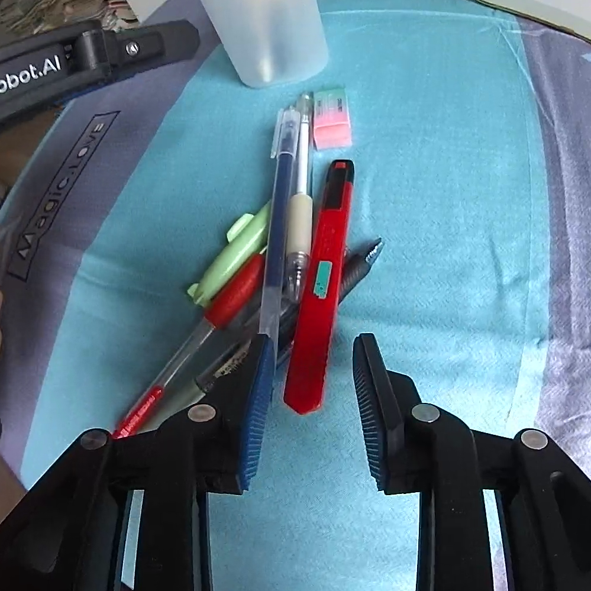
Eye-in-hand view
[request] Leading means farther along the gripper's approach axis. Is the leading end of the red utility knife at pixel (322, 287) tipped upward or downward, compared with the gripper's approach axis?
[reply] upward
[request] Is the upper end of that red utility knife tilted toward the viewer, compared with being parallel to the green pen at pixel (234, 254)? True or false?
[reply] false
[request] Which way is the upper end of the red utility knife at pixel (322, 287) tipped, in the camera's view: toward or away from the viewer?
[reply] away from the viewer
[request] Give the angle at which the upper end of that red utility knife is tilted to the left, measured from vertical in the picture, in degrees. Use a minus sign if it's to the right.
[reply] -9
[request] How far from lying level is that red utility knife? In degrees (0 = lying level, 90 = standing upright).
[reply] 8 degrees
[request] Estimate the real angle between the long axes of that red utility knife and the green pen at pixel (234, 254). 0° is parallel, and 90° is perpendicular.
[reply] 32 degrees
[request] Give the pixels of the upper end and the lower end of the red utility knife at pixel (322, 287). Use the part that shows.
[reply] (343, 159) and (300, 414)
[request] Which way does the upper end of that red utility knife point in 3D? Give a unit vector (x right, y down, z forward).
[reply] (0.18, -0.89, 0.41)
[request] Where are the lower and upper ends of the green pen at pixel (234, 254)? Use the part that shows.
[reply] (196, 304) and (273, 204)
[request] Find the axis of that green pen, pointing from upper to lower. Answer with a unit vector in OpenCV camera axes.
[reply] (-0.59, 0.80, -0.05)
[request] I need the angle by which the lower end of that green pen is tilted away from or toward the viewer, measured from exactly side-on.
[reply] 2 degrees toward the viewer
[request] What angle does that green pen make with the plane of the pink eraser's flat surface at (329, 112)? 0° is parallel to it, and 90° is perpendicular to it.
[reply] 2 degrees
